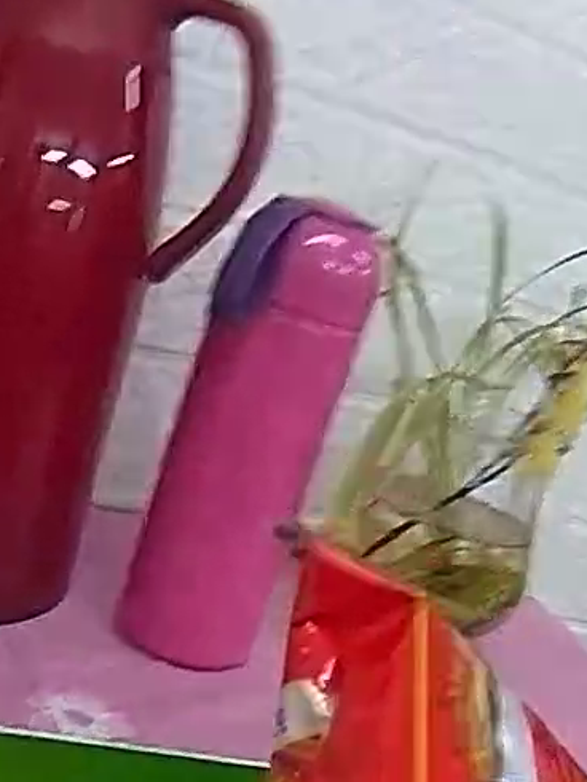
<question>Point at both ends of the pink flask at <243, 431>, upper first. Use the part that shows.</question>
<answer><320, 202> and <175, 663></answer>
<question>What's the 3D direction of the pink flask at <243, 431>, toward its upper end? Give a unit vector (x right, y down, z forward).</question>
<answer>x=0.30, y=-0.93, z=-0.24</answer>
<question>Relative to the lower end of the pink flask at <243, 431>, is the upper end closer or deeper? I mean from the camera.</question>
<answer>Closer.</answer>
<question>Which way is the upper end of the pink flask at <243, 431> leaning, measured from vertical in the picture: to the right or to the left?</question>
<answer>To the right.</answer>
